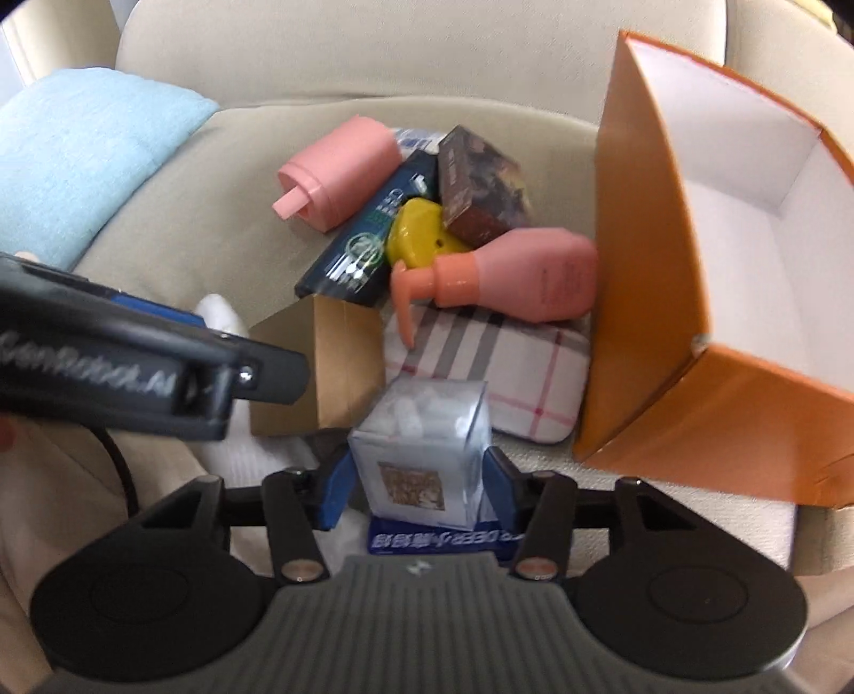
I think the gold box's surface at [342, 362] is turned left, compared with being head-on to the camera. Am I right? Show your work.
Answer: Normal (right, down, forward): [0.82, -0.23, -0.52]
Result: Nope.
